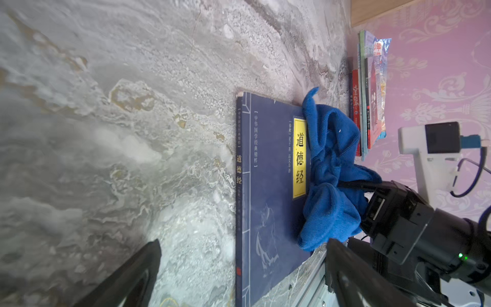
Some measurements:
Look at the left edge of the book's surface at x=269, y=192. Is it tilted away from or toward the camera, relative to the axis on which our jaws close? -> Toward.
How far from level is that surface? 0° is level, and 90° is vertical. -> 2 deg.
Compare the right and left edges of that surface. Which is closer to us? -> Left.
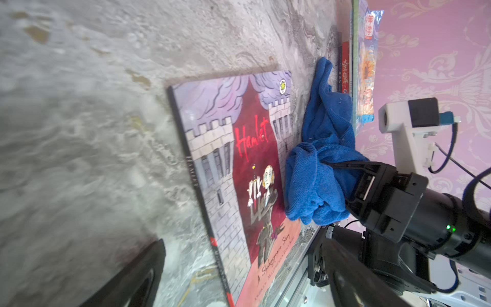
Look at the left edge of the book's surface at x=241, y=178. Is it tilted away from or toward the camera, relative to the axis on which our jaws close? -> Toward.
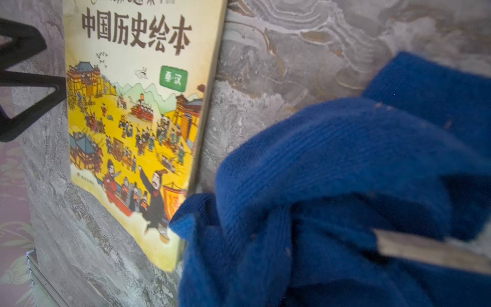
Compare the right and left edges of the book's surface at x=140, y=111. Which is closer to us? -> Right.
